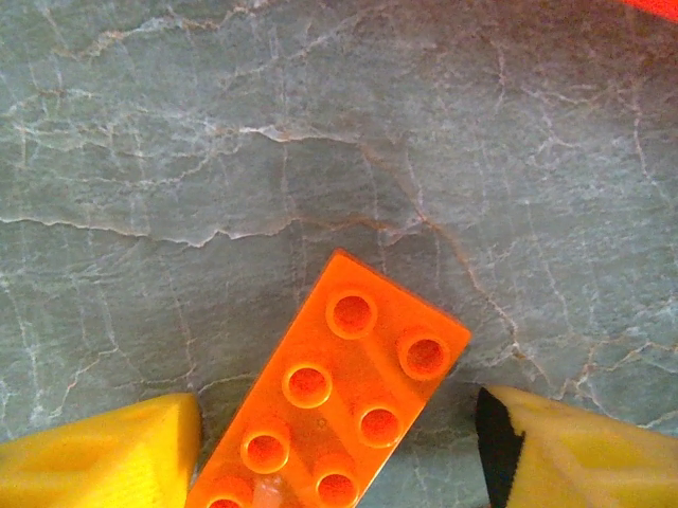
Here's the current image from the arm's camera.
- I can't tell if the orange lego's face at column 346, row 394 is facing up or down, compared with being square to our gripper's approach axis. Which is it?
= up
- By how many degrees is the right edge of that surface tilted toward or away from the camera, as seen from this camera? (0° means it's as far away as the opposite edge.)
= 2 deg away from the camera
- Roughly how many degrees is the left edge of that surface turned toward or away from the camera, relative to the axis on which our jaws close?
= 2 deg toward the camera
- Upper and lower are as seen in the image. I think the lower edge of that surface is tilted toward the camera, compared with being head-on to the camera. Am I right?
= no
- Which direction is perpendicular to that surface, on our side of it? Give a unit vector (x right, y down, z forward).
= (0.02, 0.10, -0.99)
